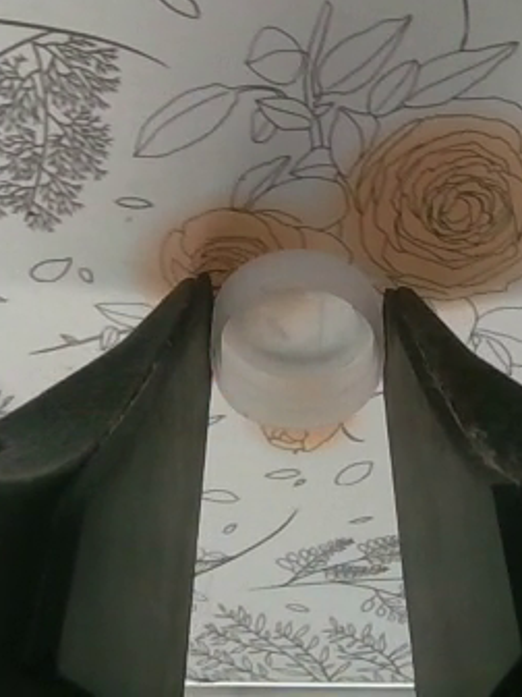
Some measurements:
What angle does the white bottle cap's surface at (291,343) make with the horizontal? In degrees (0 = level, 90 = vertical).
10°.

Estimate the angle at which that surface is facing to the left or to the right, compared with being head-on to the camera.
0°.

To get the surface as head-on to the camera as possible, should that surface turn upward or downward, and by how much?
Turn it 31° up.

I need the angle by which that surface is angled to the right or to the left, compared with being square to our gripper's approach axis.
2° right.

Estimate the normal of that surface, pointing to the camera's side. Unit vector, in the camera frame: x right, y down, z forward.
(-0.03, 0.52, -0.85)

